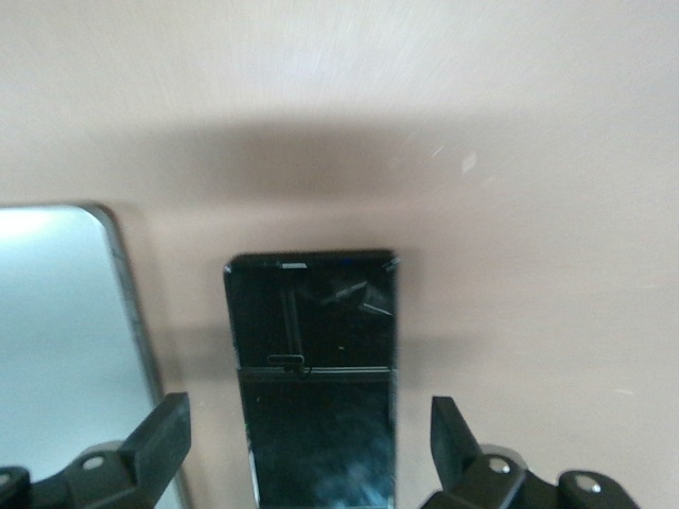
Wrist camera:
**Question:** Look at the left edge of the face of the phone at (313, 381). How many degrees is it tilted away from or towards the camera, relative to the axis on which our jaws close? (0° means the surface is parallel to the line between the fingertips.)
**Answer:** 2 deg away

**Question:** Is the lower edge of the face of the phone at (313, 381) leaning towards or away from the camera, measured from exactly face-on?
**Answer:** away

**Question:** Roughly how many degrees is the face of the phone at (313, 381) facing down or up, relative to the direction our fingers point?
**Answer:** 13 deg down

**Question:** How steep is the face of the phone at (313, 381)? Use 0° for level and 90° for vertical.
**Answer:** 1 deg

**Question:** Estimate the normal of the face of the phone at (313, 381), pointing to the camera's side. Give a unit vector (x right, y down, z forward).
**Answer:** x=-0.03, y=0.33, z=-0.94

